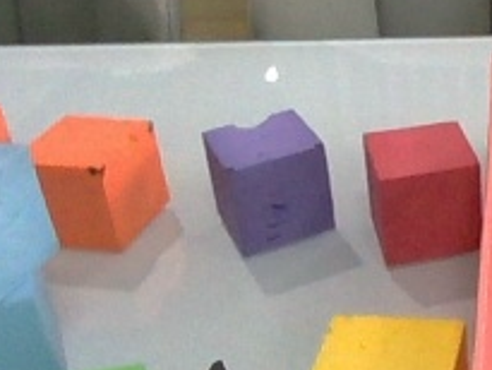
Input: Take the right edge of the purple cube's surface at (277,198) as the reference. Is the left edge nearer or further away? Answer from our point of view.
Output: nearer
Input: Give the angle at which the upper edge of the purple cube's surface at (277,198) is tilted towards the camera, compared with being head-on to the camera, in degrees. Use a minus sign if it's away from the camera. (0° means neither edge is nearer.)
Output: 29
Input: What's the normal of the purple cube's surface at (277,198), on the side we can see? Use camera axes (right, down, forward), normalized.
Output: [0.27, 0.45, -0.85]
